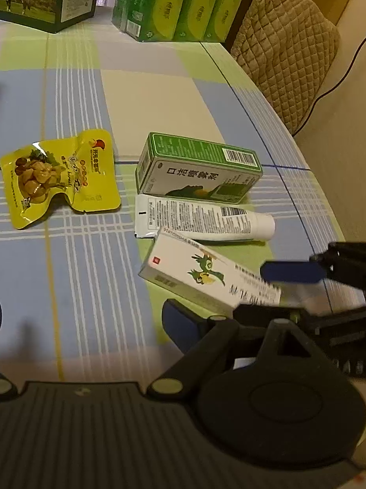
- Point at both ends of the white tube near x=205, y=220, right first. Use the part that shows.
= x=274, y=231 and x=134, y=210
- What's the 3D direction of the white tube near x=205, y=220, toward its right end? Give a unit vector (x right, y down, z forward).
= x=0.98, y=0.14, z=0.15
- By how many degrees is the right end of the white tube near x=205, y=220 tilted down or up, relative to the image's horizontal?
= down by 9°
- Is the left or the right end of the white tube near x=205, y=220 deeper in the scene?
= right
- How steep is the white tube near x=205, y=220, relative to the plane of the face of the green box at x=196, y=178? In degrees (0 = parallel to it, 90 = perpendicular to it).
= 12°
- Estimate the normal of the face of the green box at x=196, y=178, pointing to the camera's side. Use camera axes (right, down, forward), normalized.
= x=0.16, y=0.89, z=-0.43
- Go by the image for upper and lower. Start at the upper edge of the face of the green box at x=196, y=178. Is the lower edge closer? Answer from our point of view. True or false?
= false
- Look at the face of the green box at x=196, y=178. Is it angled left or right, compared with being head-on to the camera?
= right
